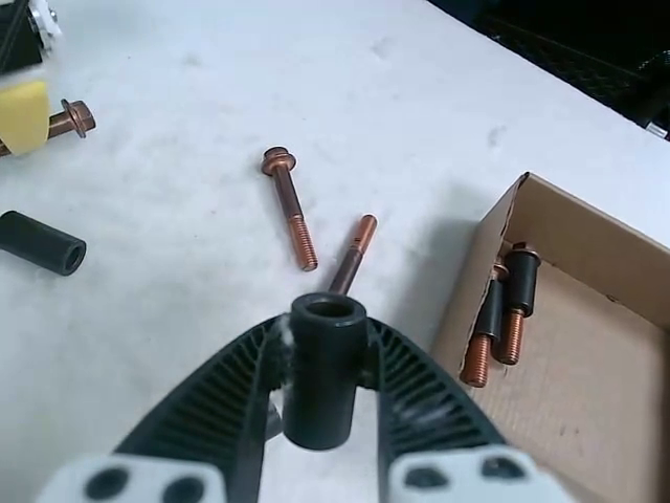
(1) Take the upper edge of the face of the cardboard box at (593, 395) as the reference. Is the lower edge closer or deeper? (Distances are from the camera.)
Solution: closer
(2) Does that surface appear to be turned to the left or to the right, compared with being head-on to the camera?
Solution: to the right
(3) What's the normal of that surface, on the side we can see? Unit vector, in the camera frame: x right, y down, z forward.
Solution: (0.25, -0.50, -0.83)
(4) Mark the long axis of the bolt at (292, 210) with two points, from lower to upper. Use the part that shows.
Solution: (311, 270) and (272, 147)
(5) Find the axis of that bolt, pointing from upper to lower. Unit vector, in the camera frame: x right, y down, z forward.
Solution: (0.30, 0.86, -0.41)
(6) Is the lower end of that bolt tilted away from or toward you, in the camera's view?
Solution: toward me
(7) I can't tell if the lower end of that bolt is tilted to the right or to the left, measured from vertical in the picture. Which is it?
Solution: to the right
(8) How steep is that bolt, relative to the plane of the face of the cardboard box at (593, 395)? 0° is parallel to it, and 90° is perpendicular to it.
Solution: 1 degree
